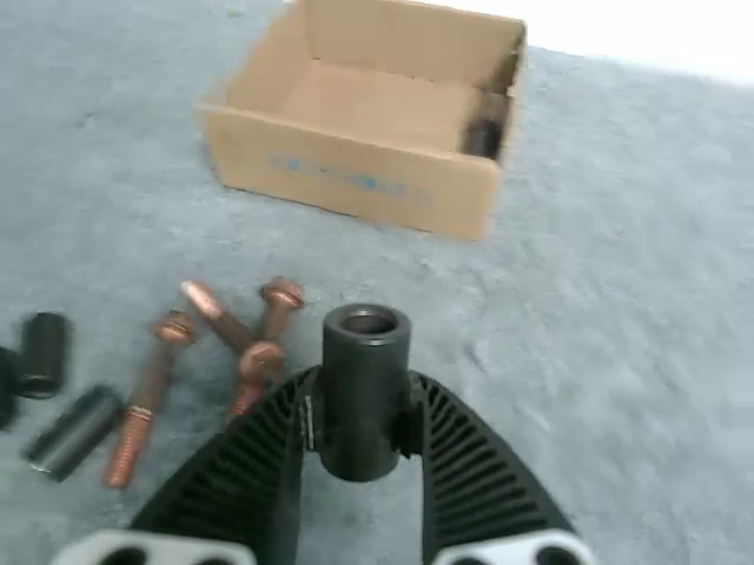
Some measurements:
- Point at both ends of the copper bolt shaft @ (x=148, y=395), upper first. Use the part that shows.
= (x=182, y=313) and (x=111, y=487)
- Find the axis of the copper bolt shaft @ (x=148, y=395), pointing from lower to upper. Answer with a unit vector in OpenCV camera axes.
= (0.13, -0.80, 0.58)
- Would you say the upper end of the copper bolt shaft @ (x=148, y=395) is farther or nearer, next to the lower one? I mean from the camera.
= farther
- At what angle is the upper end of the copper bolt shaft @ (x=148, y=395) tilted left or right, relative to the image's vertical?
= right by 22 degrees
